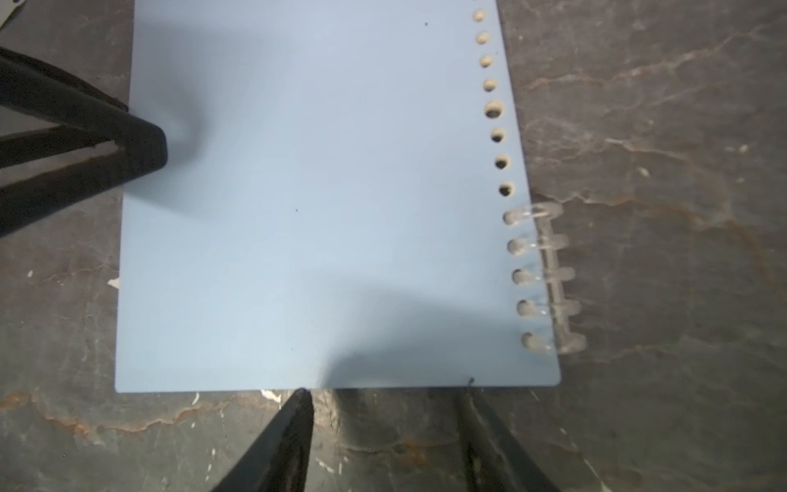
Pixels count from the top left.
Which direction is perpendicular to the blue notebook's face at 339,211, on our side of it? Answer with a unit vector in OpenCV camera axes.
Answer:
(-0.16, -0.12, -0.98)
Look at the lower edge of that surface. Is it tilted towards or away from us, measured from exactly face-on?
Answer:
towards us
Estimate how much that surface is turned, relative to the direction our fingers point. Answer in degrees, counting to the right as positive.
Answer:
-13
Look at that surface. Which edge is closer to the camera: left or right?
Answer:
the right edge
